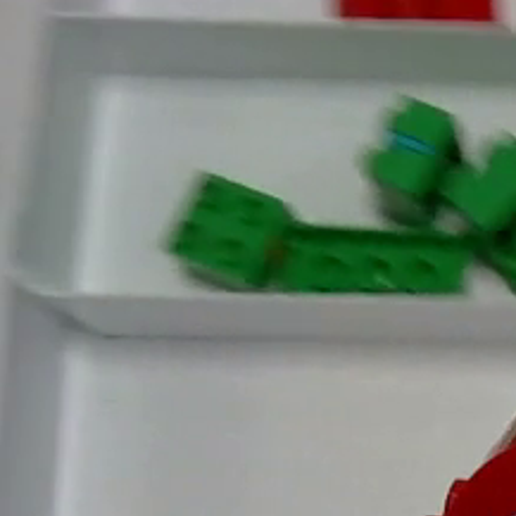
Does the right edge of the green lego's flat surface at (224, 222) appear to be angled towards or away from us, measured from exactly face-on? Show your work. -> Normal (right, down, forward): x=-0.34, y=-0.39, z=-0.85
Result: towards
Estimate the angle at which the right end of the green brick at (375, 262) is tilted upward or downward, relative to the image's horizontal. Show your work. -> Ends: right (472, 267); left (272, 257)
Result: down by 3 degrees
